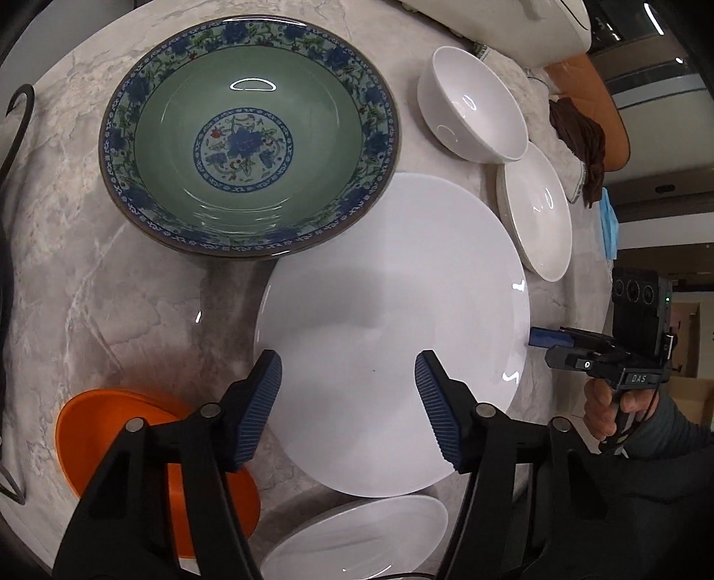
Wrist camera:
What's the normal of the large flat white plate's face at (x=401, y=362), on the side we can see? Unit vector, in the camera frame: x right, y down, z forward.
[0.40, -0.02, -0.92]
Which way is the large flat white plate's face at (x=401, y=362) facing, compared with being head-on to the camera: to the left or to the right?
right
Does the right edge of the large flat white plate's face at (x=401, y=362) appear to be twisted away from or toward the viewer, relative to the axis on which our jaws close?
away
